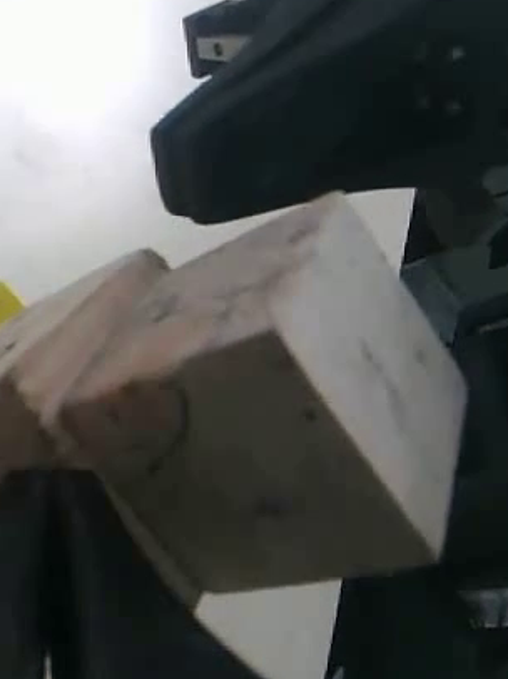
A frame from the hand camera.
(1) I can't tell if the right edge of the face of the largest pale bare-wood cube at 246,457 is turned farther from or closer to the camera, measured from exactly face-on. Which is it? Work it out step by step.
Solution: Normal (right, down, forward): x=-0.17, y=0.53, z=-0.83
Result: Closer.
